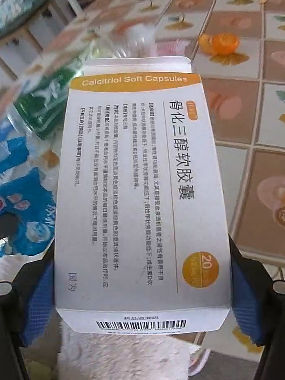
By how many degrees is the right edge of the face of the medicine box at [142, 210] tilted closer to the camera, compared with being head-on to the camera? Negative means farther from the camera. 1
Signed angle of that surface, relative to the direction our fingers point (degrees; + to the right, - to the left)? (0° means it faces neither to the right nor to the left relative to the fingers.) -2
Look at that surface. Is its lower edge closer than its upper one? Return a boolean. true
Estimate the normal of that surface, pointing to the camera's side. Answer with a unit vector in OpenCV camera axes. [-0.01, -0.34, -0.94]
